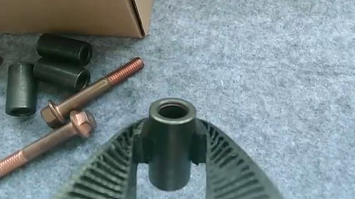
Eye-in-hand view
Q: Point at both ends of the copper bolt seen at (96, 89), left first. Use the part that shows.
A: (45, 121) and (142, 61)
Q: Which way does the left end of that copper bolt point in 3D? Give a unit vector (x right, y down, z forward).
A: x=-0.79, y=0.56, z=-0.25
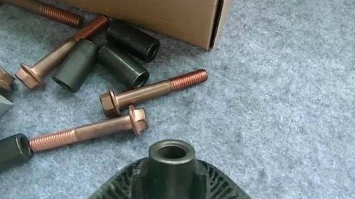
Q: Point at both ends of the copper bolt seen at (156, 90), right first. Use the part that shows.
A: (207, 73) and (102, 107)
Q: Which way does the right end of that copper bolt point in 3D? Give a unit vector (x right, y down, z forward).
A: x=0.92, y=-0.31, z=0.25
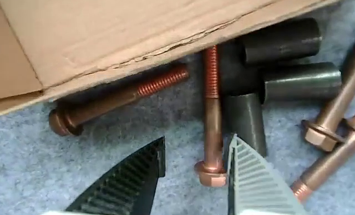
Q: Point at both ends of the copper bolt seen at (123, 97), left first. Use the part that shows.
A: (50, 126) and (188, 71)
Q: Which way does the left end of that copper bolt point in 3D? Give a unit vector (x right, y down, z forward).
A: x=-0.93, y=0.36, z=0.07
